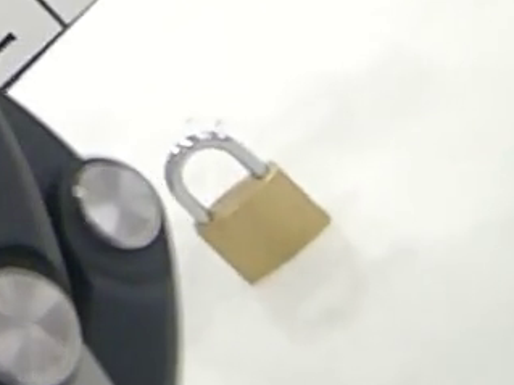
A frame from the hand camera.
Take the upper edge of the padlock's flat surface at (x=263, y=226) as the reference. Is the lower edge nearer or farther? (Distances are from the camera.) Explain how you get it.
Normal (right, down, forward): (0.29, 0.48, -0.83)
Result: farther
